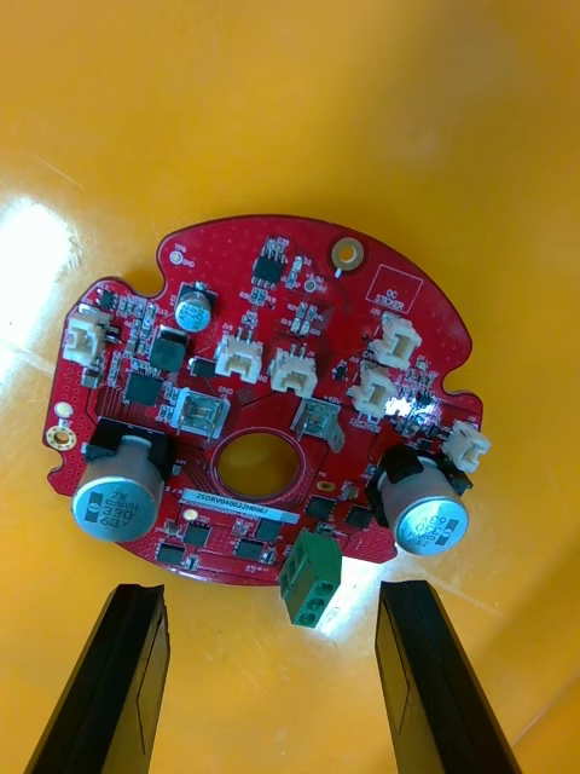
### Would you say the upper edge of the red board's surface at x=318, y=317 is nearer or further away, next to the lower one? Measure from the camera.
nearer

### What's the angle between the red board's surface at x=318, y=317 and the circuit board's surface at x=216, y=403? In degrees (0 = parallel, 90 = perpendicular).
1 deg

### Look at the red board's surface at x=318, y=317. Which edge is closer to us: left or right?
left

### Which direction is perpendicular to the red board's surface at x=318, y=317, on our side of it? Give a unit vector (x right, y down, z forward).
x=0.10, y=0.43, z=-0.90

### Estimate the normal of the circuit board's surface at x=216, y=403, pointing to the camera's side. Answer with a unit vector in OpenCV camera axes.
x=0.10, y=0.44, z=-0.89

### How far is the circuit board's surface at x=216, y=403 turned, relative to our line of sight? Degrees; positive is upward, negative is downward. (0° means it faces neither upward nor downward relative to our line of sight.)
-28

